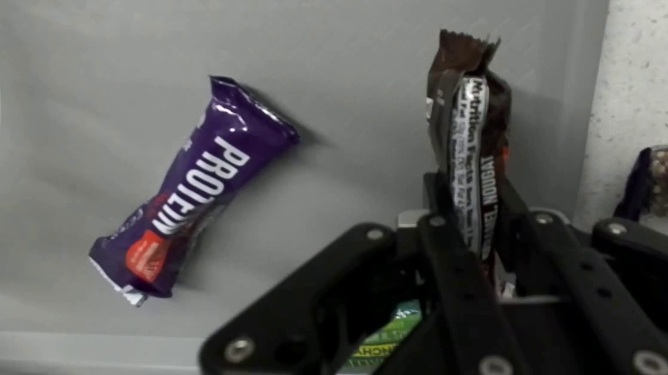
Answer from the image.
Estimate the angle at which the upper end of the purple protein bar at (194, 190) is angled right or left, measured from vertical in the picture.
right by 38°
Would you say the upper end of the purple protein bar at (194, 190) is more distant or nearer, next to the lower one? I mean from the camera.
nearer
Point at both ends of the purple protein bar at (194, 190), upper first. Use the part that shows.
(264, 102) and (113, 293)
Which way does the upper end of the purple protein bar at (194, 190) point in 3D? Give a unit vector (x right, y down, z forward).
(0.62, -0.68, -0.40)
